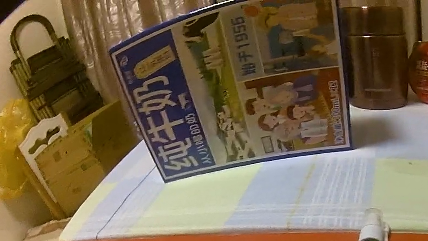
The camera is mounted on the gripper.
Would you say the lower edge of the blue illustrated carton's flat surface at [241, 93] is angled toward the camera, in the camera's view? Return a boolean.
False
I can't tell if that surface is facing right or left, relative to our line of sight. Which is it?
Left
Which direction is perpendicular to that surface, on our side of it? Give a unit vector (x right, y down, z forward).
x=-0.25, y=0.38, z=-0.89
